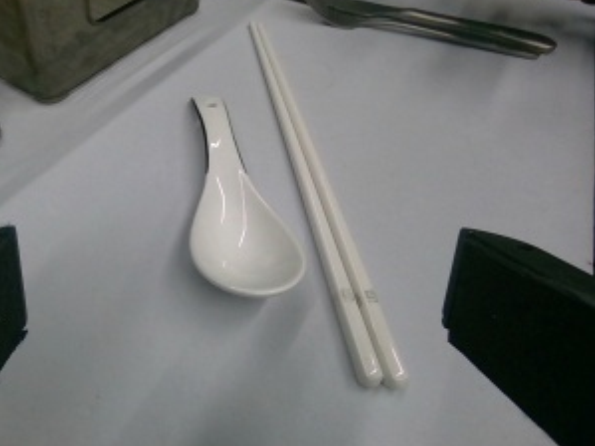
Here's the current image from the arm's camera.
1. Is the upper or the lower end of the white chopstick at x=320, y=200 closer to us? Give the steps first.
Ends: lower x=388, y=389; upper x=254, y=21
Axis, upper to lower (right, down, forward): [0.23, 0.79, -0.57]
Result: lower
